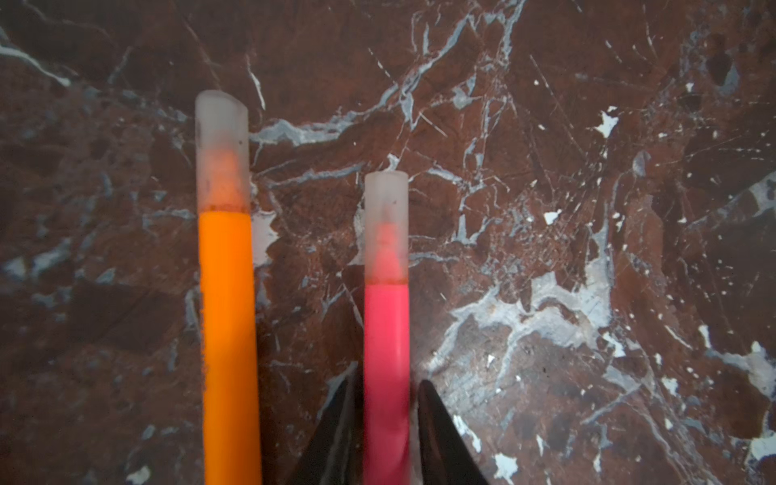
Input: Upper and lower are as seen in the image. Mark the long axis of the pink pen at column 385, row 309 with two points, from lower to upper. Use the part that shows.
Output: column 385, row 484 and column 385, row 171
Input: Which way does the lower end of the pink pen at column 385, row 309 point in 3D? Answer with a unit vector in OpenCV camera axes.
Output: (0.00, 0.99, -0.10)
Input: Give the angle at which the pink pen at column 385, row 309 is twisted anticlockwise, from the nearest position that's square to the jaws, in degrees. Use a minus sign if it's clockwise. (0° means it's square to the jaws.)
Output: 0
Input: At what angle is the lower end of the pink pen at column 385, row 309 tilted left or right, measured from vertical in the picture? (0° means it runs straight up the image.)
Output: 0°.
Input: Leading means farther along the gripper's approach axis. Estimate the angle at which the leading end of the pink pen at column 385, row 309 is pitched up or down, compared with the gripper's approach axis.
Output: Up by 57°.
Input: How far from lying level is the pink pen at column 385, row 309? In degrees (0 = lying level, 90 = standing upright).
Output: 2°.
